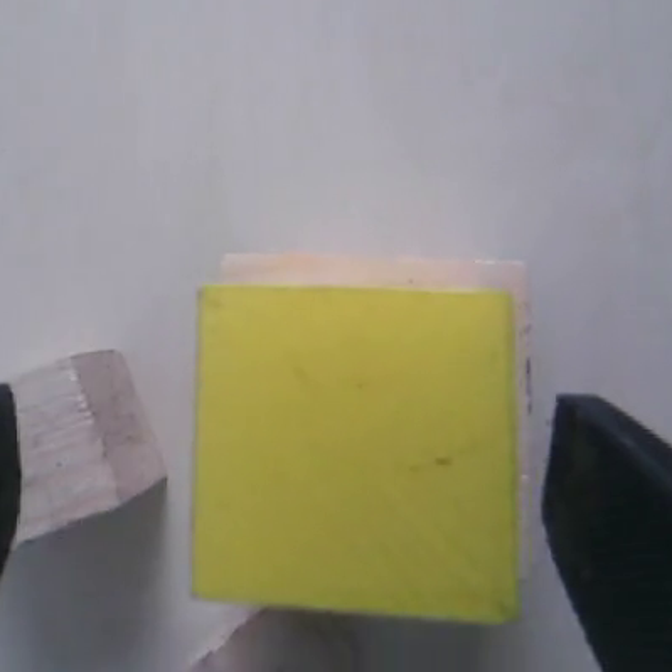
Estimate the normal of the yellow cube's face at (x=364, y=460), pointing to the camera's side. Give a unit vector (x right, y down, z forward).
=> x=-0.07, y=0.03, z=-1.00
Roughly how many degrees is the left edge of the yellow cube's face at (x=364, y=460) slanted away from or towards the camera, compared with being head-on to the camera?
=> away from the camera by 2 degrees
